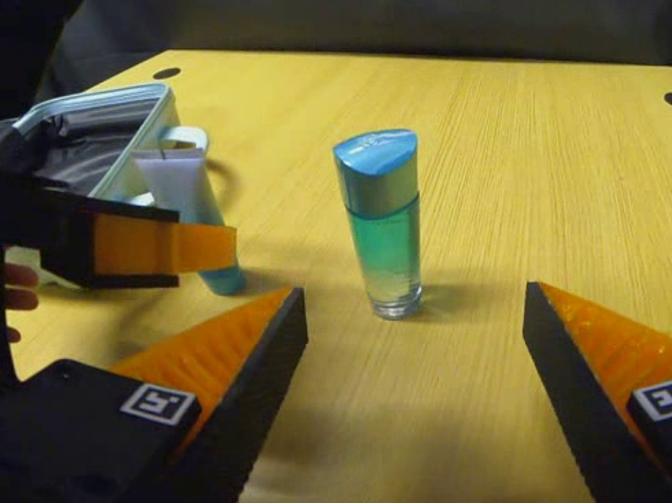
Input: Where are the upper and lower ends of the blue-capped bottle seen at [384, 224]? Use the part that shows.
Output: [372, 131] and [398, 317]
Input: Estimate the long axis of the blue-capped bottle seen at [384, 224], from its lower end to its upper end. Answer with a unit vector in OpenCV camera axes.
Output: x=-0.15, y=-0.69, z=-0.71
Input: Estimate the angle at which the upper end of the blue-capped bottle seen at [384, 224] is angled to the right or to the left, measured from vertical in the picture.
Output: 8 degrees to the left.
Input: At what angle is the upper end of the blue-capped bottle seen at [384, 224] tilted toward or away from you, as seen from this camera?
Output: 46 degrees toward me.
